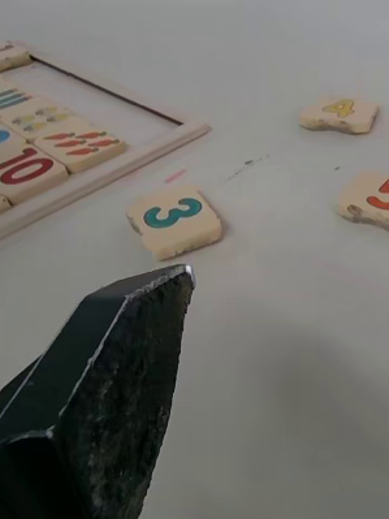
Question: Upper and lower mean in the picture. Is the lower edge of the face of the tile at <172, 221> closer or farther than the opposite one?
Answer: closer

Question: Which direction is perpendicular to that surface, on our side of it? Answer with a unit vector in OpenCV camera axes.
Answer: x=-0.23, y=-0.73, z=-0.65

